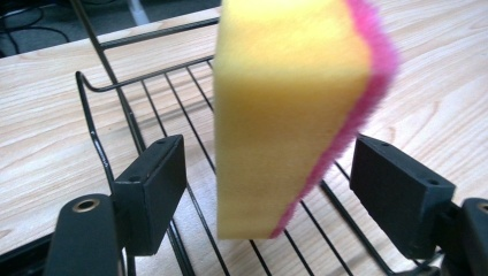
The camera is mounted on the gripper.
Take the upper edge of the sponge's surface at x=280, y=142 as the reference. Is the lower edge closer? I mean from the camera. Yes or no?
No.
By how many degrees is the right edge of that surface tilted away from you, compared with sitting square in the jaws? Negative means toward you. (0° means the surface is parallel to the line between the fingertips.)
-6
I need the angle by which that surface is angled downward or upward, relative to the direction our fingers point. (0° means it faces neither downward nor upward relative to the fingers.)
37° downward.
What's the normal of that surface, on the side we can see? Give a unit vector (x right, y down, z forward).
(-0.10, 0.81, -0.58)
